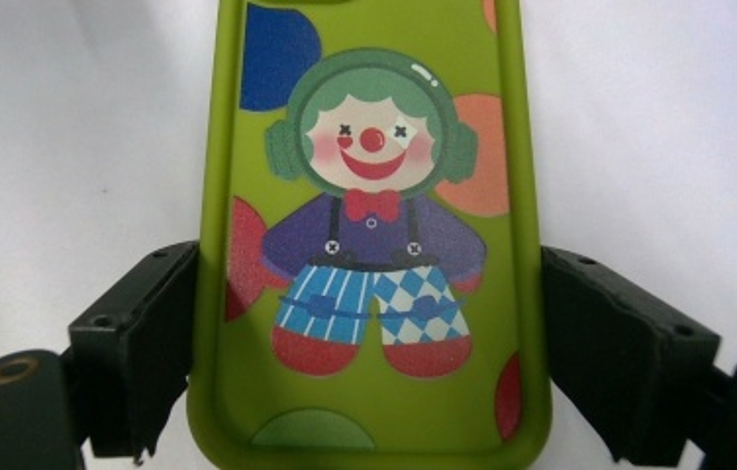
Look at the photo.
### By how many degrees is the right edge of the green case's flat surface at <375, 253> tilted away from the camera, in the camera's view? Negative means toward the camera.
7

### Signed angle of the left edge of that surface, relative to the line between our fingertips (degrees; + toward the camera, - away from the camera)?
0

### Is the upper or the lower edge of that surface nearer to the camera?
the lower edge

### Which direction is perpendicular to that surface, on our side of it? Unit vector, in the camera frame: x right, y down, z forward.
x=0.10, y=-0.23, z=-0.97

